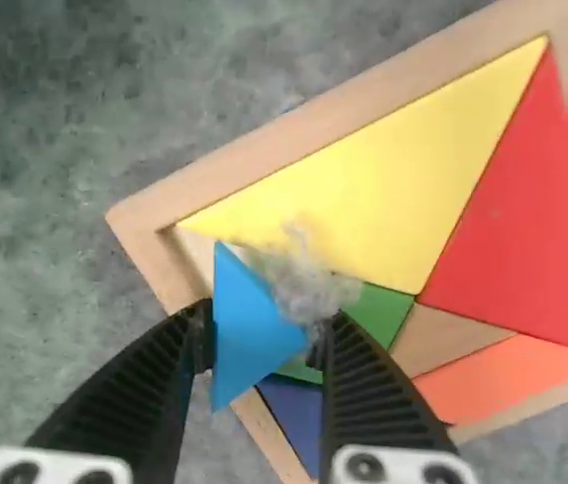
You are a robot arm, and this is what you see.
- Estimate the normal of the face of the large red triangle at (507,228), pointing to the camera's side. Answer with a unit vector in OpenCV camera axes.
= [0.21, 0.36, -0.91]
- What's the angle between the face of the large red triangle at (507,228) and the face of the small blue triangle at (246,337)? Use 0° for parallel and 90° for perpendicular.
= 16 degrees.
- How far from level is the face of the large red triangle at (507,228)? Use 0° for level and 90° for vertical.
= 3 degrees.
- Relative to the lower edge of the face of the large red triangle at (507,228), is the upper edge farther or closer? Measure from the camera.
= Closer.
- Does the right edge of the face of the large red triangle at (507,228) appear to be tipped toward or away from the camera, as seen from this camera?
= Away.
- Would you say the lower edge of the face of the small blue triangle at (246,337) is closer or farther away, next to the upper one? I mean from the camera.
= Farther away.
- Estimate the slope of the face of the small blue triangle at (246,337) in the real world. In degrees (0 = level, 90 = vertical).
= 14 degrees.
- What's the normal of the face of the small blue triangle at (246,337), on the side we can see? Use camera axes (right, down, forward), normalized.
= [-0.03, 0.24, -0.97]
